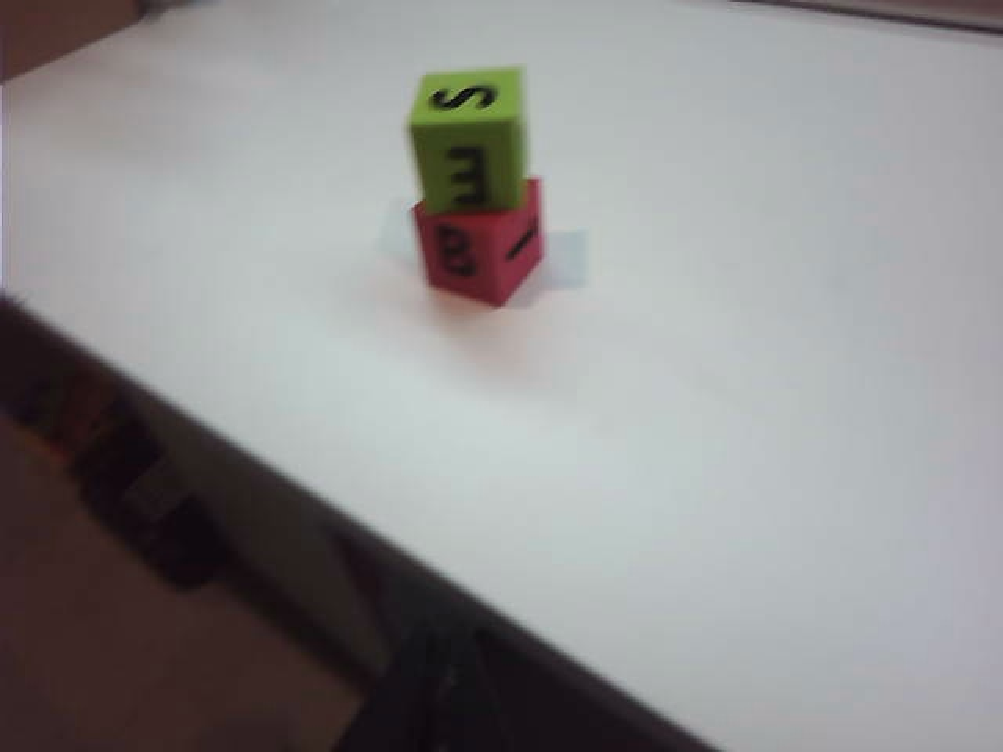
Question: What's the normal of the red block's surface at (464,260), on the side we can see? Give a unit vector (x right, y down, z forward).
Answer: [-0.48, 0.67, -0.57]

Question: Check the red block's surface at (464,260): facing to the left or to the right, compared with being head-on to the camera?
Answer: To the left

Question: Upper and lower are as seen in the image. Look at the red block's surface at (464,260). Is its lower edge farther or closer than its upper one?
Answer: Farther

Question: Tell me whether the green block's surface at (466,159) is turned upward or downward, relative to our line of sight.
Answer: Downward

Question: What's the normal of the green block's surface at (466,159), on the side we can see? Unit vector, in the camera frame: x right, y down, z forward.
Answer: [-0.05, 0.77, -0.63]

